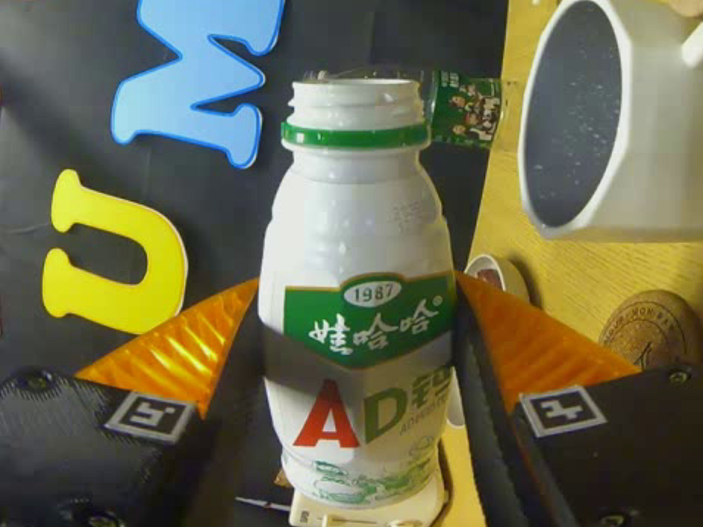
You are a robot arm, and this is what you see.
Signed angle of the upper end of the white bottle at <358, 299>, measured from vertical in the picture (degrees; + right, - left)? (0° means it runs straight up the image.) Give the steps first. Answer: Ends: upper <360, 79>; lower <358, 508>
Result: 0
